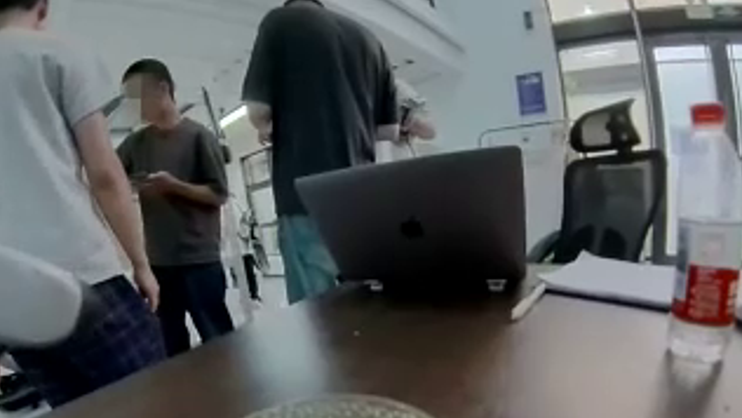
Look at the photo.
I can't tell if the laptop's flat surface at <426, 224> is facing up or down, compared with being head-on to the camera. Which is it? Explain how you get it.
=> Normal (right, down, forward): [-0.24, 0.62, -0.75]
Result: Down
